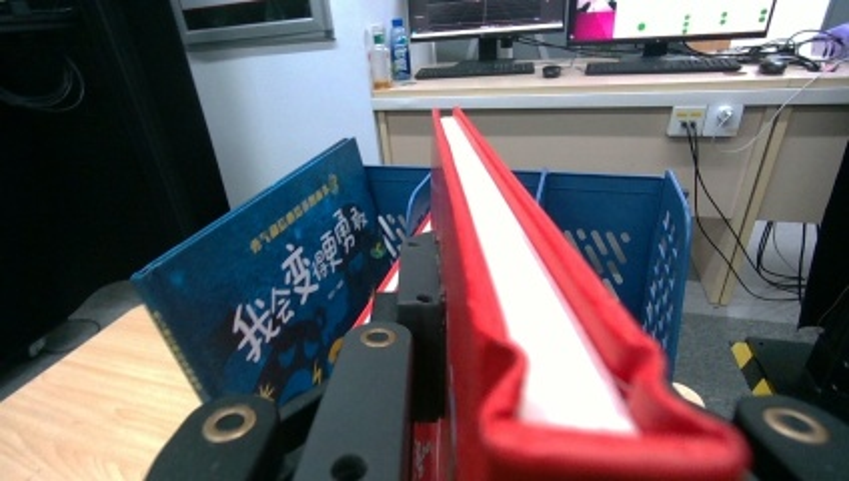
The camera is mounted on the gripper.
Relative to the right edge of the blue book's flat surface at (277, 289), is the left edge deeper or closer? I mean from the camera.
Closer
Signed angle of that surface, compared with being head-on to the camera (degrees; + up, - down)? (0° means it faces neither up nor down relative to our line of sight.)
0
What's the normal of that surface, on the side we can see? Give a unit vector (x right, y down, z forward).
x=0.93, y=-0.05, z=-0.36
